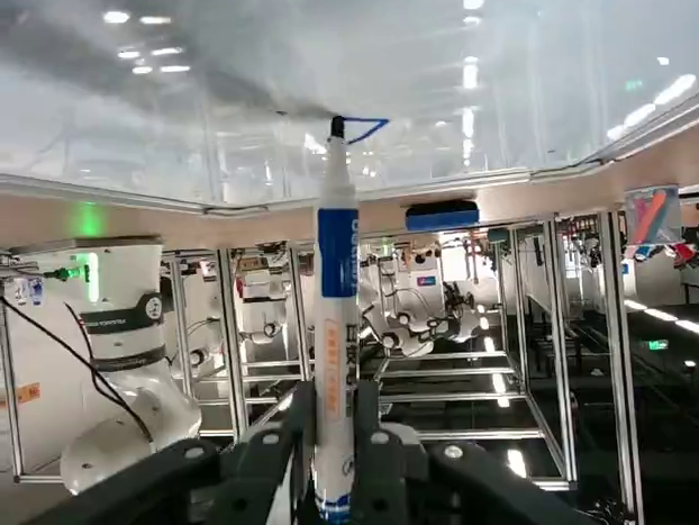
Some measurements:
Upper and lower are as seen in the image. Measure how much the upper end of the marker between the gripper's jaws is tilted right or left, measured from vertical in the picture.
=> 0 deg.
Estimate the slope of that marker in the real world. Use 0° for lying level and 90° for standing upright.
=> 83 deg.
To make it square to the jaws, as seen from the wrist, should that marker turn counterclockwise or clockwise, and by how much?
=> Turn it 1 deg counterclockwise.
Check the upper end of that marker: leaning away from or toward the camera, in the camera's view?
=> Toward.
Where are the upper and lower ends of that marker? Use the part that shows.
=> 337,117 and 336,523
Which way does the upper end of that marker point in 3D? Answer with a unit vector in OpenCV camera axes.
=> x=0.01, y=-1.00, z=-0.08
